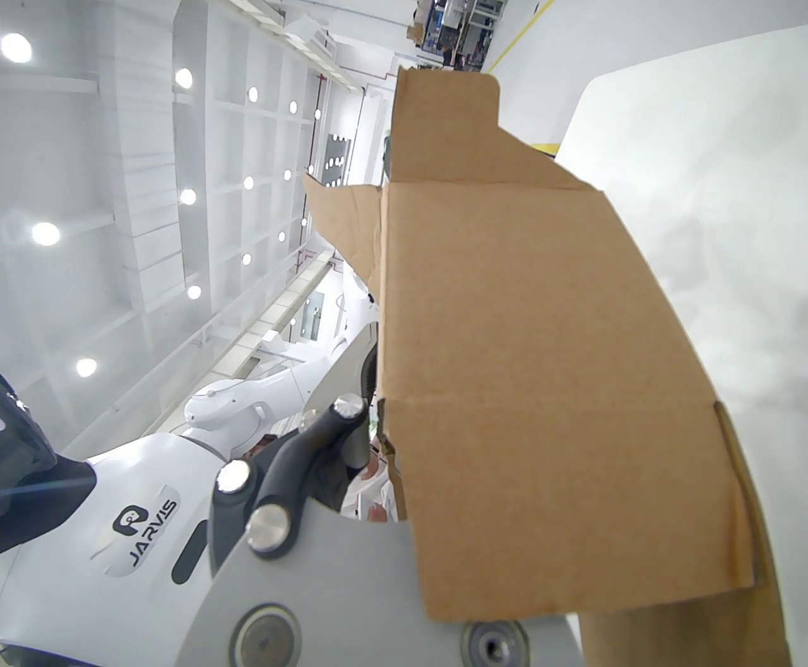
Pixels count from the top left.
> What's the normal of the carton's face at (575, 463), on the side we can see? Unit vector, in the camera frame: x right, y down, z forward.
(0.01, -0.44, -0.90)
